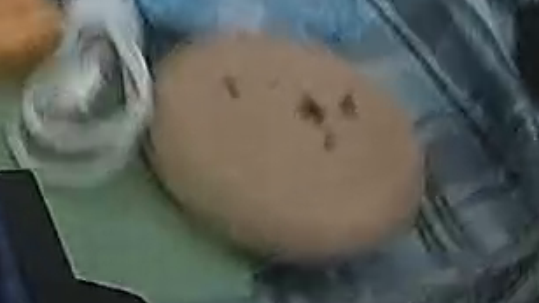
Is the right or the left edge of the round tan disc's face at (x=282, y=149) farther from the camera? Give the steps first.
Normal (right, down, forward): [0.35, -0.66, -0.66]
Result: right
